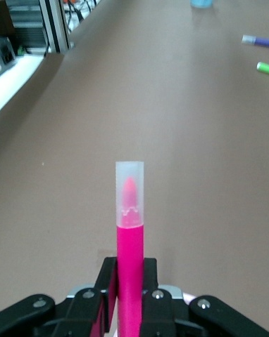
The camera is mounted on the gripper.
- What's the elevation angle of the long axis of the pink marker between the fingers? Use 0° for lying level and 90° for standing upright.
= 40°
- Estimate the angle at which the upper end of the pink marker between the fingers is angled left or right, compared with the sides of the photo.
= 1° left
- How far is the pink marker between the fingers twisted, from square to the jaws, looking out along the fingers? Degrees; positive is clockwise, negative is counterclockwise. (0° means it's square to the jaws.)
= 0
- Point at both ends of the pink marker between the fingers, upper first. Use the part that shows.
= (128,161) and (131,336)
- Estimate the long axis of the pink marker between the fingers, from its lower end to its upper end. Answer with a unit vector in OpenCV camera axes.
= [-0.02, -1.00, 0.04]
